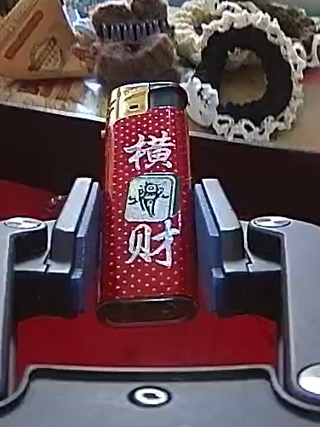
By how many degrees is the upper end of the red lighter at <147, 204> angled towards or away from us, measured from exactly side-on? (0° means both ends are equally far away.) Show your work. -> Ends: upper <149, 82>; lower <146, 324>
Axis, lower to upper (right, down, forward): x=-0.01, y=-0.78, z=0.62
Result: 41 degrees away
